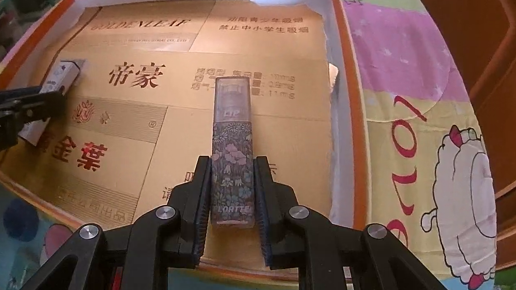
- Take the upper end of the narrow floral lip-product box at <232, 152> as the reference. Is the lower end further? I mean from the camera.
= No
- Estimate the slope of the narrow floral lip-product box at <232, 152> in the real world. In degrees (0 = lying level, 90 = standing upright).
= 0°
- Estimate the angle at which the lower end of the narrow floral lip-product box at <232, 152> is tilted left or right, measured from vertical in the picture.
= 0°
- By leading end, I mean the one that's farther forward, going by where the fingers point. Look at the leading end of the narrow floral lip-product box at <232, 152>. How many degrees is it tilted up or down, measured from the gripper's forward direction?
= 37° up
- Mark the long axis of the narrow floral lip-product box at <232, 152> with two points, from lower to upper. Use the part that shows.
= <233, 228> and <232, 76>
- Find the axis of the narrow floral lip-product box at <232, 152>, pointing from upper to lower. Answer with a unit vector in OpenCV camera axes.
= (0.05, 0.89, -0.46)
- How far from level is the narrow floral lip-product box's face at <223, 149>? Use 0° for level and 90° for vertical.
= 1°
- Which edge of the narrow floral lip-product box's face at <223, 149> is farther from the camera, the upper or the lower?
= Upper
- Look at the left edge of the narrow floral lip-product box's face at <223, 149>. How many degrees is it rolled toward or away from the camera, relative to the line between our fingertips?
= 3° away
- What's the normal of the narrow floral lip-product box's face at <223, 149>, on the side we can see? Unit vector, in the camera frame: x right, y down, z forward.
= (0.02, -0.46, -0.89)
